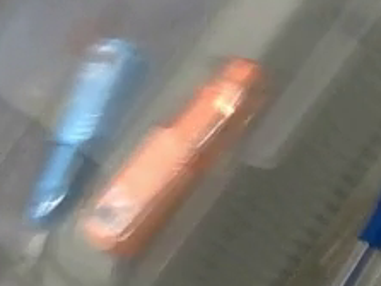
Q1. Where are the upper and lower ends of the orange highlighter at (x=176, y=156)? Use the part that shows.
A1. (x=258, y=65) and (x=97, y=246)

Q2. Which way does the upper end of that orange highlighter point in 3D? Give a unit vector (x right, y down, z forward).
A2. x=0.67, y=-0.74, z=0.09

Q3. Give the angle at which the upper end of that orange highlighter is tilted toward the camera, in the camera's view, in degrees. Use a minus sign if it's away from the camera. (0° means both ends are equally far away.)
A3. -4

